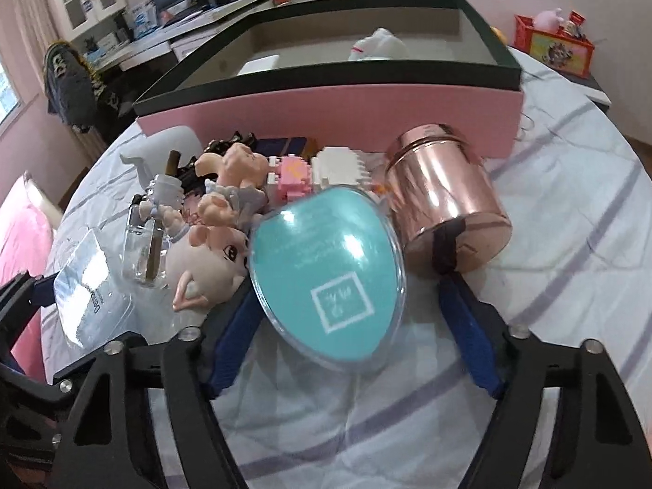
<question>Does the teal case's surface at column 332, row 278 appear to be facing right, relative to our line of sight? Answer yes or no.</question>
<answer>No</answer>
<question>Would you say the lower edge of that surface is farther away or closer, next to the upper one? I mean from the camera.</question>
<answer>Closer</answer>
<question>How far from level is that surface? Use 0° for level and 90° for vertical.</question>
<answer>1°</answer>
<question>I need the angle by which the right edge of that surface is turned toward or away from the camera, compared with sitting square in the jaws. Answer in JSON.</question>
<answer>{"direction": "toward", "degrees": 9}</answer>
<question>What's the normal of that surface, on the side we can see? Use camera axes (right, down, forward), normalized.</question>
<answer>(-0.22, -0.52, -0.82)</answer>
